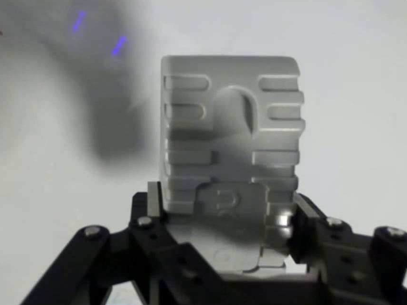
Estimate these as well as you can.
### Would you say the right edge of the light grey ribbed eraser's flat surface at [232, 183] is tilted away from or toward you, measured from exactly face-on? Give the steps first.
Normal (right, down, forward): (0.18, 0.17, -0.97)
Result: away from me

